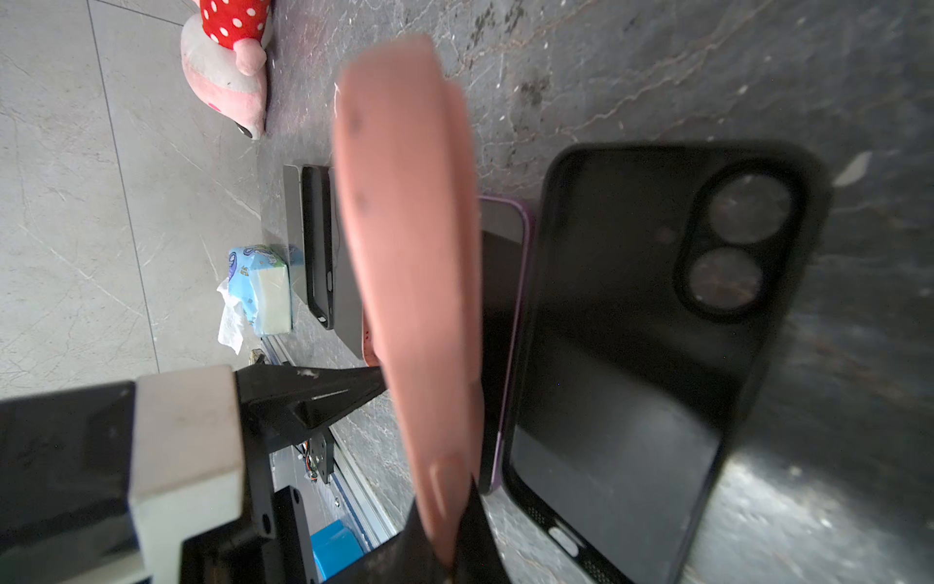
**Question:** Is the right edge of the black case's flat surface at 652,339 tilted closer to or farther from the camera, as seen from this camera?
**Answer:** closer

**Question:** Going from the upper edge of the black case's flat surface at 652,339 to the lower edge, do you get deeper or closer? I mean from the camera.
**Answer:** deeper

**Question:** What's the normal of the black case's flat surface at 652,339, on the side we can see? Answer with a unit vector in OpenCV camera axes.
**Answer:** [-0.74, 0.13, -0.66]

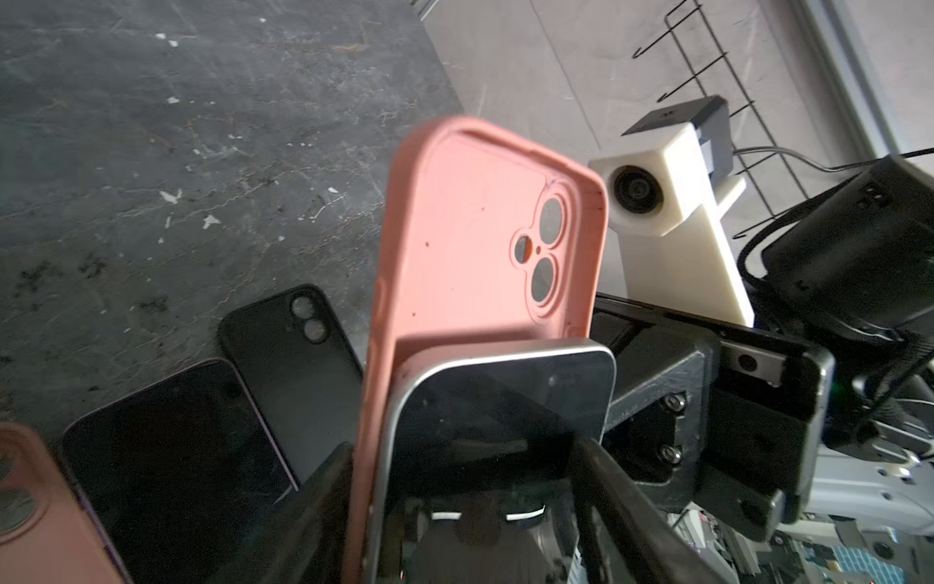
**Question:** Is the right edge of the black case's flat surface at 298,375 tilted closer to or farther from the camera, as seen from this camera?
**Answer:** farther

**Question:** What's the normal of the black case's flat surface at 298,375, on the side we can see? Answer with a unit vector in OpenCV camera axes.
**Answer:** [0.74, -0.34, -0.58]

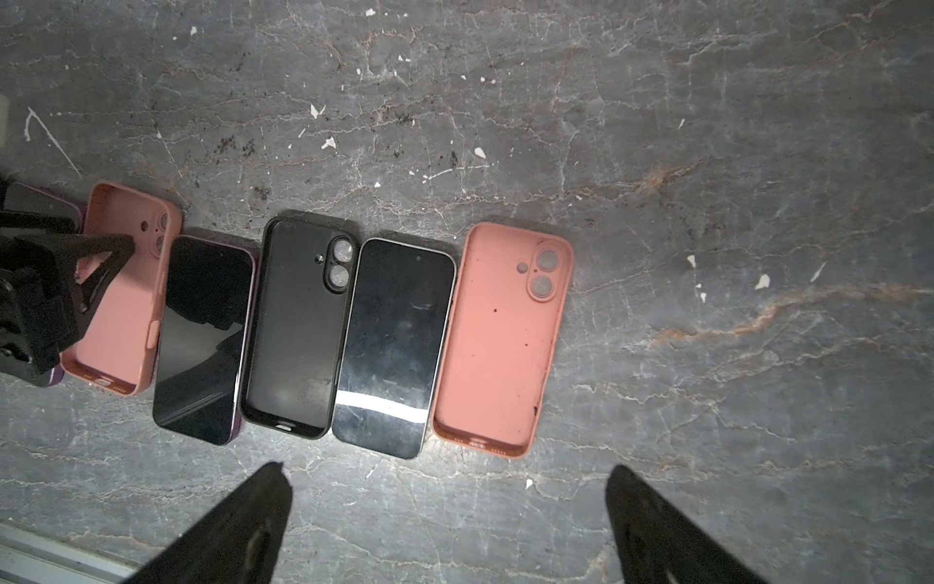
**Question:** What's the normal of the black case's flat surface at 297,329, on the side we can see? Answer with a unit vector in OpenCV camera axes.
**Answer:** [-0.03, 0.08, -1.00]

